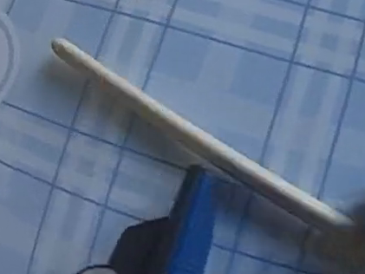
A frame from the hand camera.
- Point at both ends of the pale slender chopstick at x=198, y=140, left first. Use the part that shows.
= x=53, y=39 and x=349, y=234
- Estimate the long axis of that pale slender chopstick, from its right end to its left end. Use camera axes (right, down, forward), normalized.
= x=-0.81, y=-0.53, z=0.25
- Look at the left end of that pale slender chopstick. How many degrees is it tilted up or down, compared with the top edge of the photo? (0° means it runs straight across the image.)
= 33 deg up
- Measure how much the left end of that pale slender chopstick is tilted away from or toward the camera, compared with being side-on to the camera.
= 14 deg away
